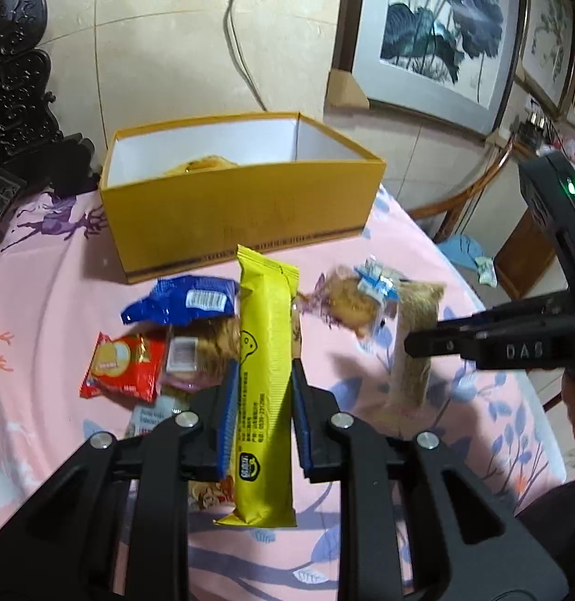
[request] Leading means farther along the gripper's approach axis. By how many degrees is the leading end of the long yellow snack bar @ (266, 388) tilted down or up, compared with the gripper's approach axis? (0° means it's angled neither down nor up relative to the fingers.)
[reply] 47° up
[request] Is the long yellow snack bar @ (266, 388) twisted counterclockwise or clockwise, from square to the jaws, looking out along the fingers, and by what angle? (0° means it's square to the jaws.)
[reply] 3° clockwise
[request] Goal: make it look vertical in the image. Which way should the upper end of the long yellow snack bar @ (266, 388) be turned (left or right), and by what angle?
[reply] turn it 2° left
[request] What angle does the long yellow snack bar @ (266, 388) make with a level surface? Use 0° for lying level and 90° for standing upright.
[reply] 13°
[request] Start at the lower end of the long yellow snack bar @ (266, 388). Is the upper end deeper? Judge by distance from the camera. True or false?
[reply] true
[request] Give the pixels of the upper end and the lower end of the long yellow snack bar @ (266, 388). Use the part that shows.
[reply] (270, 246) and (261, 528)
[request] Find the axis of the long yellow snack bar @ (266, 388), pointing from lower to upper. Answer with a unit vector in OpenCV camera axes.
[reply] [-0.01, -0.89, 0.46]
